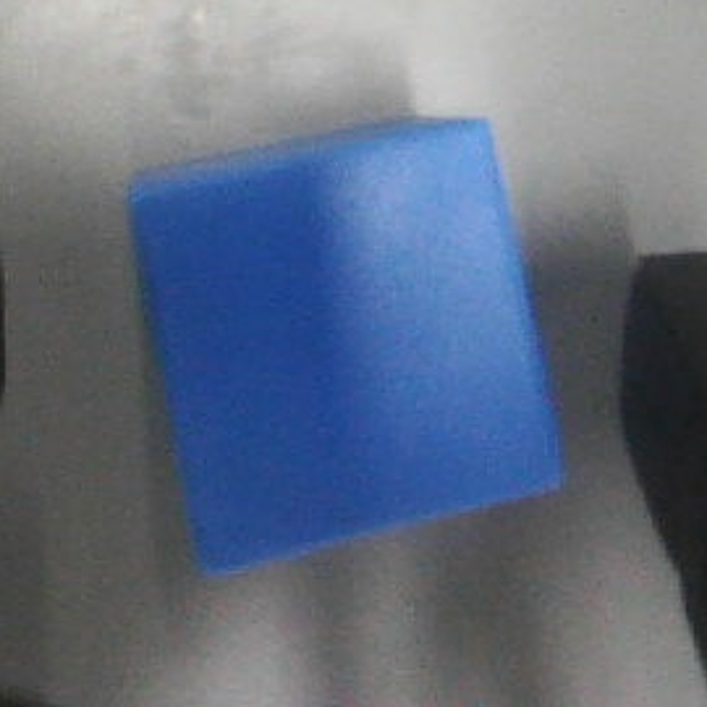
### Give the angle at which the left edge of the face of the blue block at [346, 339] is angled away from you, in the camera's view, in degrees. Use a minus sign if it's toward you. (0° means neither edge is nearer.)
-9

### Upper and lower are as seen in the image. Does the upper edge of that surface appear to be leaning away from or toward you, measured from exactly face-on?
toward

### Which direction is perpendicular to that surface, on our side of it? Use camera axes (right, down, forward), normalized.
(0.16, 0.15, -0.98)

